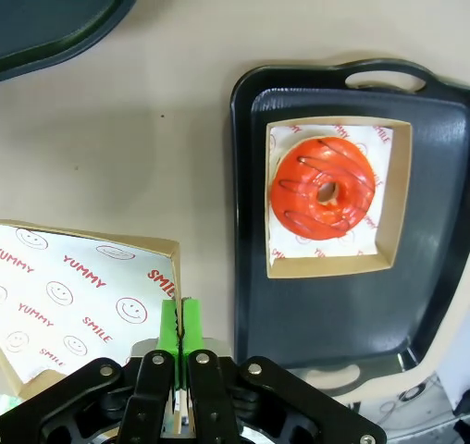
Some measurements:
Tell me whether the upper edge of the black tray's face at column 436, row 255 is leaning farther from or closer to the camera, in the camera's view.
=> closer to the camera
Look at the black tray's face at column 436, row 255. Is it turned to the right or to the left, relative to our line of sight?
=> to the right
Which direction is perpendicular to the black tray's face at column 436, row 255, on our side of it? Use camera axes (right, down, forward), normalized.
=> (0.09, 0.45, -0.89)
